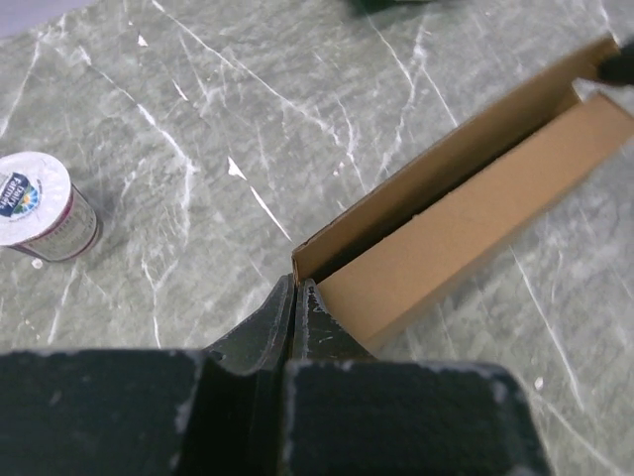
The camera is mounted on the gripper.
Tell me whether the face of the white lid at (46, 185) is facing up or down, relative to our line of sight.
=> Up
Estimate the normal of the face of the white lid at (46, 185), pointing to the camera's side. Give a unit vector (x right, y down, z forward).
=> x=0.00, y=-0.36, z=-0.93
